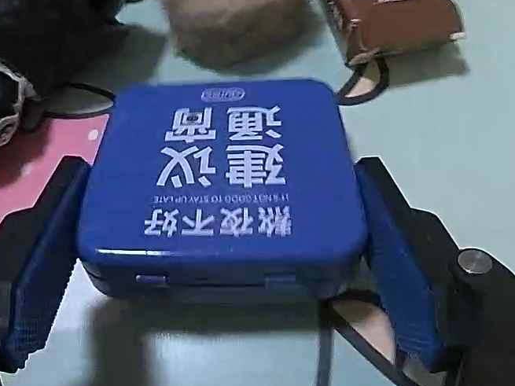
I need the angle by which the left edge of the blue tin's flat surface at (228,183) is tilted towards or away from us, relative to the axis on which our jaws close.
away from us by 5°
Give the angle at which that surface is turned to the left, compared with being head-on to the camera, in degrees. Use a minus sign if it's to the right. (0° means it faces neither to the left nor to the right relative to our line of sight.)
4
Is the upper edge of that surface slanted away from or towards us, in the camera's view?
away from us
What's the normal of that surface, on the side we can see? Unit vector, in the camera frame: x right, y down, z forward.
x=-0.02, y=-0.58, z=-0.82
